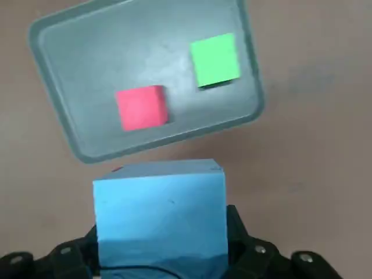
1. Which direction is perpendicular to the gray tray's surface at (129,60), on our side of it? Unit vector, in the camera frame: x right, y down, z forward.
[-0.04, 0.22, -0.97]
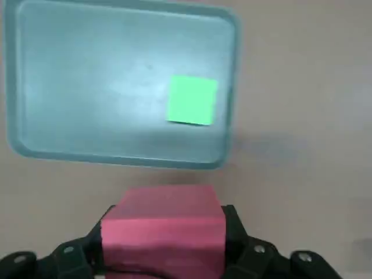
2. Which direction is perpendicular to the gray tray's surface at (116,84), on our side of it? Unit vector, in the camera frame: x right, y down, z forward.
[0.03, 0.14, -0.99]
